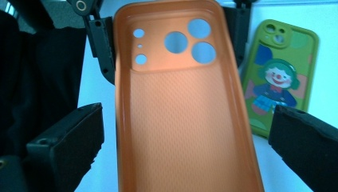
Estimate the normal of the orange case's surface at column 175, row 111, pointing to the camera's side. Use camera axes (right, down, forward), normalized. [0.01, -0.24, -0.97]
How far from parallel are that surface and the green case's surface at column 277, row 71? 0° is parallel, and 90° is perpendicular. 5°.
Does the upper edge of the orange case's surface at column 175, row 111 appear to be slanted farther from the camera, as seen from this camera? Yep.
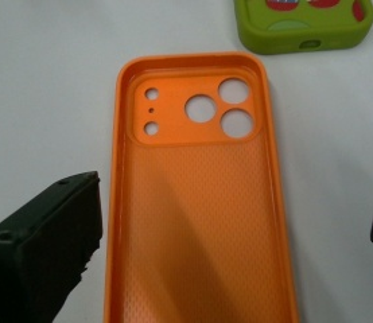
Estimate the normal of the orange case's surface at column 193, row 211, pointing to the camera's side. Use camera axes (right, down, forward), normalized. [-0.11, -0.34, -0.93]
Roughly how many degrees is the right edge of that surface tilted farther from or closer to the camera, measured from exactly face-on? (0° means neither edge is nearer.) 5° closer.
